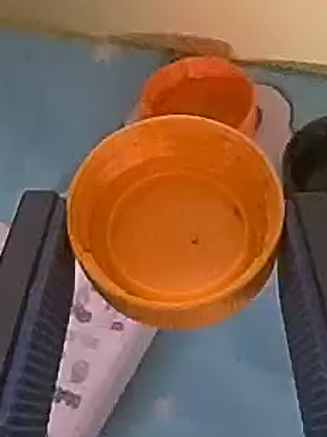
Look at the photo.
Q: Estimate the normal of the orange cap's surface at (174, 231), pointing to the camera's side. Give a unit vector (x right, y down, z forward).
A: (-0.15, -0.24, -0.96)
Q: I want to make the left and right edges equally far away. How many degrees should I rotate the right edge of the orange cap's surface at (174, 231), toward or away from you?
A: Turn it 8° away from me.
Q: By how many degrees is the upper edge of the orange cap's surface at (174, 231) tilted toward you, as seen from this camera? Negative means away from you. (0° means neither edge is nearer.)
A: -13
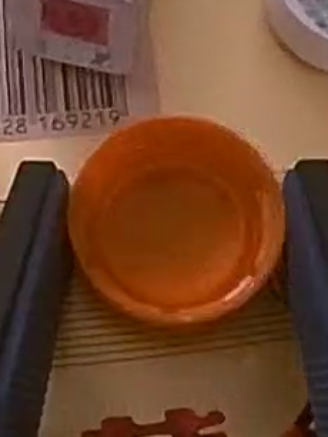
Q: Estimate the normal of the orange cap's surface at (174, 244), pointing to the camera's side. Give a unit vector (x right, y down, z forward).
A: (0.01, 0.06, -1.00)
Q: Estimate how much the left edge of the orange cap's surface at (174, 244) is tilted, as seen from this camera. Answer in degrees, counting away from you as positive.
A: -1
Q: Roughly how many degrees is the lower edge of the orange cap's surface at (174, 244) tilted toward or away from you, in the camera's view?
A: 5° away from me.
